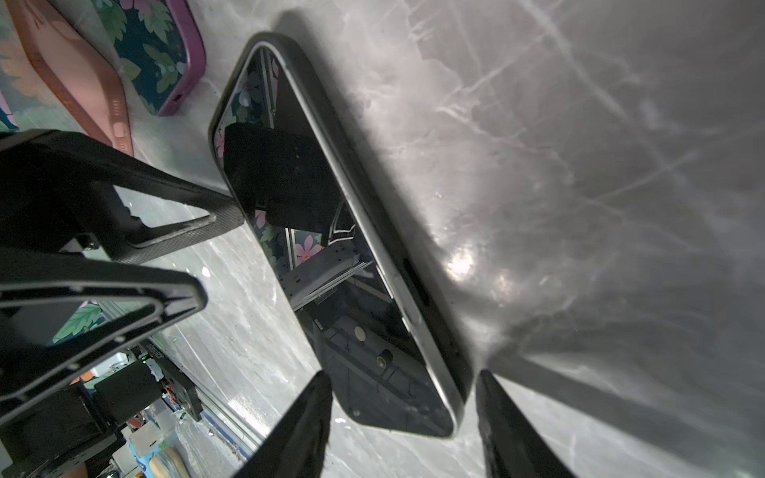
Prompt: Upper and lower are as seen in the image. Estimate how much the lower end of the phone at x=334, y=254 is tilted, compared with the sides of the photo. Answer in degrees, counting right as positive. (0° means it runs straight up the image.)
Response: 27

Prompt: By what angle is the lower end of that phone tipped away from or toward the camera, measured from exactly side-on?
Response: 3 degrees toward

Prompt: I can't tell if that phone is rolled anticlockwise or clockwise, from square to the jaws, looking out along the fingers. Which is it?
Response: Anticlockwise

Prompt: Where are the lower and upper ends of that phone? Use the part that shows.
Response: x=435, y=450 and x=228, y=43

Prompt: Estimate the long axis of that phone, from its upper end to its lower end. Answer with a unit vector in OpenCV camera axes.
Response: x=0.48, y=0.88, z=0.00

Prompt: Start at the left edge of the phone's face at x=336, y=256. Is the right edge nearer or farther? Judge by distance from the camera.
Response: Nearer

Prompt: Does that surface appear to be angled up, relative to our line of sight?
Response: Nope

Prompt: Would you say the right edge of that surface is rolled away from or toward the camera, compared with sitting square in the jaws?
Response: Toward

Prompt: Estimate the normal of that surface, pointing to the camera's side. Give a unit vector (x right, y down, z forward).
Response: x=-0.57, y=0.31, z=-0.76

